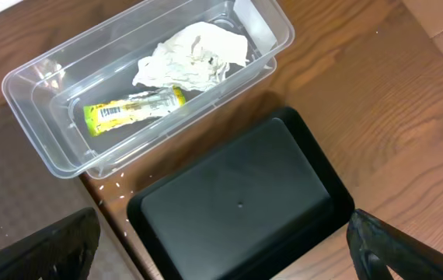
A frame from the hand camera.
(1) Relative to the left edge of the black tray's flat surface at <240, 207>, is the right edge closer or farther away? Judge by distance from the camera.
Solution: farther away
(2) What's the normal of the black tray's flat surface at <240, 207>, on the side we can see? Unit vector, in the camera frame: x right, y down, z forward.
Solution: [0.10, -0.12, -0.99]
